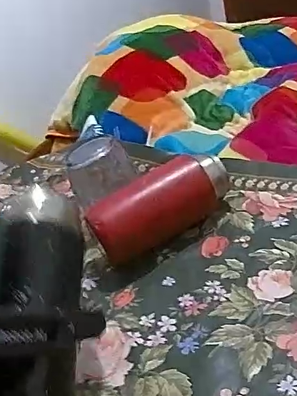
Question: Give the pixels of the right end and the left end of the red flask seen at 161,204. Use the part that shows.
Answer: 225,167 and 98,243

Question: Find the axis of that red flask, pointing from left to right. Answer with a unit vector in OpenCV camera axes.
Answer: x=0.84, y=-0.49, z=0.23

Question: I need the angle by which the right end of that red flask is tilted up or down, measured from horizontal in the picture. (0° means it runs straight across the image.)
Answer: 31° up

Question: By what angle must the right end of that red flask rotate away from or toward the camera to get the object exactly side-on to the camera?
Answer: turn it 15° toward the camera

